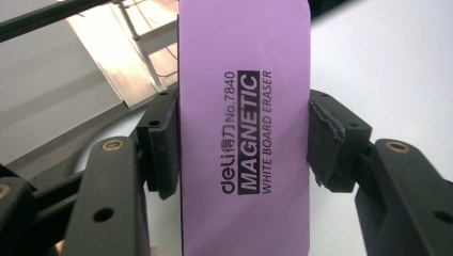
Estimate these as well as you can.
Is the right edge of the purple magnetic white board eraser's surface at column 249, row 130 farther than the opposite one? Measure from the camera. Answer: yep
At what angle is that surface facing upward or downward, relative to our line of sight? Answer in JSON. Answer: {"direction": "down", "degrees": 6}
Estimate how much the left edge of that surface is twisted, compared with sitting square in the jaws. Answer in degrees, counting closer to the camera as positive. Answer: 7
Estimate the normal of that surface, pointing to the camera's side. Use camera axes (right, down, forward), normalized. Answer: x=0.12, y=0.08, z=-0.99
